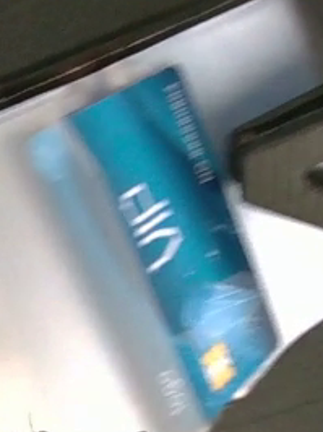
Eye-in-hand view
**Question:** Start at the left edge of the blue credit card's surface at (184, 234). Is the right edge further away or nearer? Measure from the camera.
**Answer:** further away

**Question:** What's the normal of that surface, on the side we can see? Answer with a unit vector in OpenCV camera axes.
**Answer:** (0.63, -0.06, -0.78)

